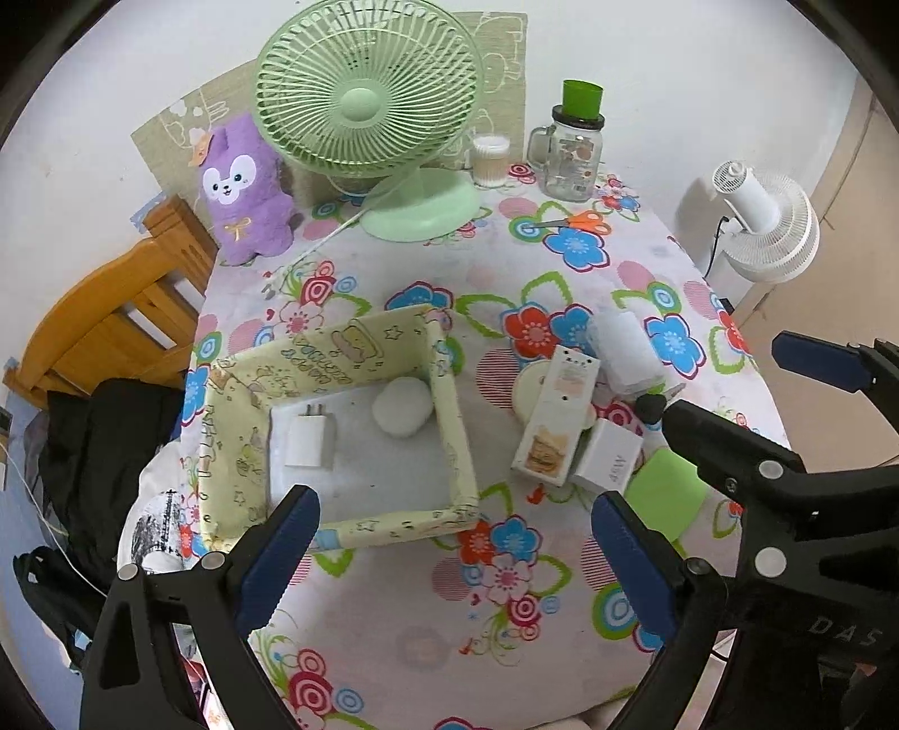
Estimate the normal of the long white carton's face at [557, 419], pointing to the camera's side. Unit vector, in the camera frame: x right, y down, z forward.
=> x=-0.06, y=-0.48, z=-0.87
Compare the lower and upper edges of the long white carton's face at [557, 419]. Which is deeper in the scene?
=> the upper edge
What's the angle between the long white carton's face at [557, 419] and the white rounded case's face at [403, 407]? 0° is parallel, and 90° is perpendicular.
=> 3 degrees
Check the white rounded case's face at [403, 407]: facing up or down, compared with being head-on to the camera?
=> up
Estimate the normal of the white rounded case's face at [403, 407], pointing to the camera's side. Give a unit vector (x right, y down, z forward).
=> x=-0.04, y=-0.44, z=-0.90
